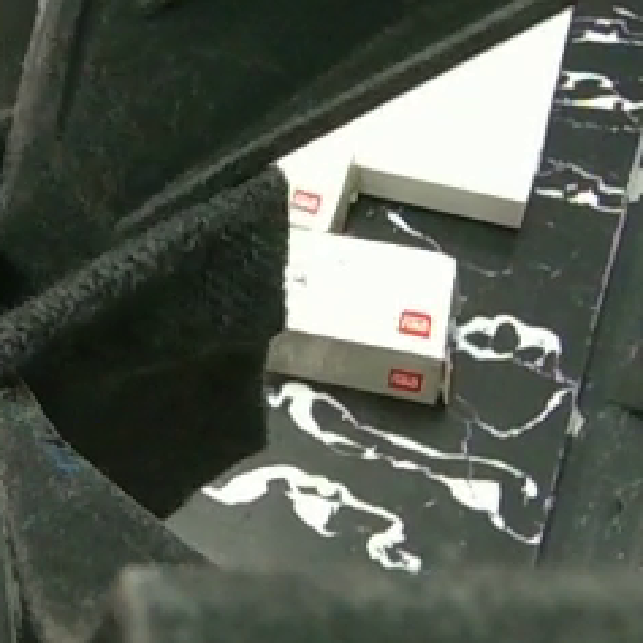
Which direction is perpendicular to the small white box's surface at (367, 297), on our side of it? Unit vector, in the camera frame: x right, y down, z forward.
(0.07, -0.58, -0.81)
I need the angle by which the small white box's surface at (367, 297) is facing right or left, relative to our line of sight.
7° right.
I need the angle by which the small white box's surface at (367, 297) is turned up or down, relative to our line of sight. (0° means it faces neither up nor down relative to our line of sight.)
37° up.
